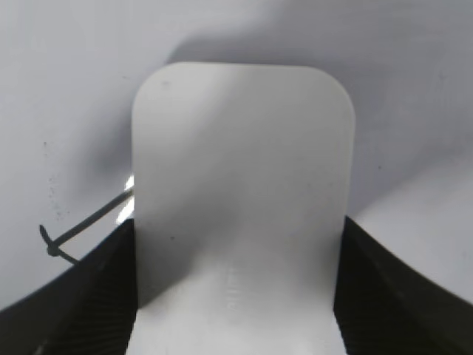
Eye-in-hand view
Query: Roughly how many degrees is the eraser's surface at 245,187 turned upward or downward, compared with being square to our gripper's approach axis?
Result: Up by 12°
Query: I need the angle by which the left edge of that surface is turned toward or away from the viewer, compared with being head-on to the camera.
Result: Away by 2°
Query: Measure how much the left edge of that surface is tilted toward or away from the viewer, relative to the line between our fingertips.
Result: Away by 5°
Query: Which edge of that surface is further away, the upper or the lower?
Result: Lower
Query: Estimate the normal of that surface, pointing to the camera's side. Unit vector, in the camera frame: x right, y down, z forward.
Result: [-0.06, 0.25, -0.97]
